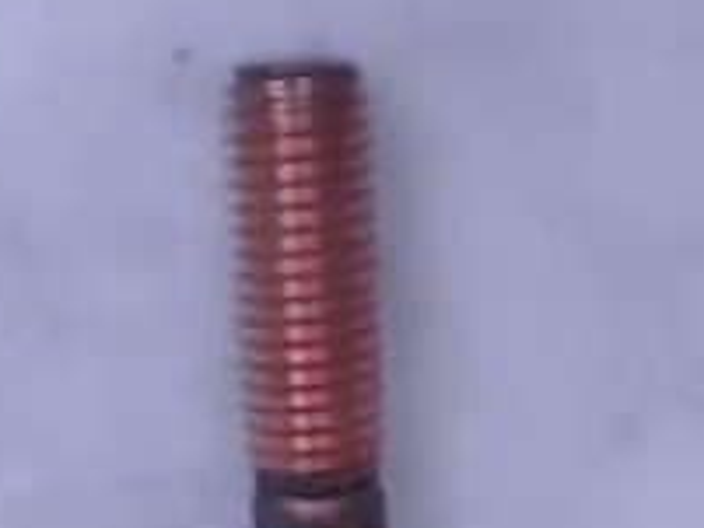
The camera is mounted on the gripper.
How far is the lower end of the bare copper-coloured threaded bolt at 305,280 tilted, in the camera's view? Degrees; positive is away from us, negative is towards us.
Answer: 4
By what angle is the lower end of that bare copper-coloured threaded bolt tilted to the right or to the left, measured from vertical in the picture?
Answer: Right by 4°
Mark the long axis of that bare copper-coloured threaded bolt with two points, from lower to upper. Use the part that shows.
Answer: 319,483 and 290,66
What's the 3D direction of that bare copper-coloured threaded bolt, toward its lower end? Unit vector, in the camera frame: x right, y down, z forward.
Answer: [0.06, 1.00, 0.06]
